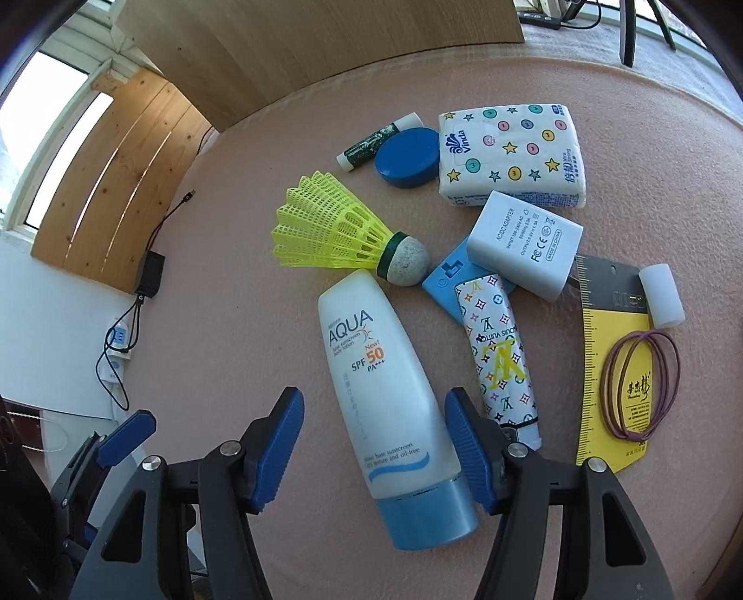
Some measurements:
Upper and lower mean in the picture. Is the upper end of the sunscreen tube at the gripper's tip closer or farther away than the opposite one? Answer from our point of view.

Farther away.

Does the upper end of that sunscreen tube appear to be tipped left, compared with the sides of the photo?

Yes.

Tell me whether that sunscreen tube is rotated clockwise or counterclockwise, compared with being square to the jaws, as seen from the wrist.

Counterclockwise.

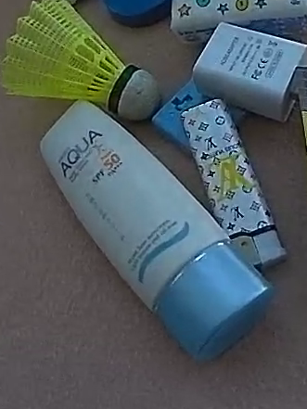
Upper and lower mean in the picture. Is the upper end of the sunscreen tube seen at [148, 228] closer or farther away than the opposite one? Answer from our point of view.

Farther away.

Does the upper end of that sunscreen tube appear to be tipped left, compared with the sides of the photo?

Yes.

